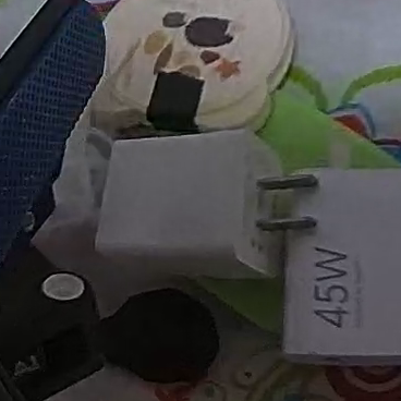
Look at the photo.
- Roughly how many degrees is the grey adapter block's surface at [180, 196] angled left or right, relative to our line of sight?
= 31° left
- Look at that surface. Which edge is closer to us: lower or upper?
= lower
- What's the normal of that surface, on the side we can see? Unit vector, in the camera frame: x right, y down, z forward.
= (-0.48, -0.26, -0.84)
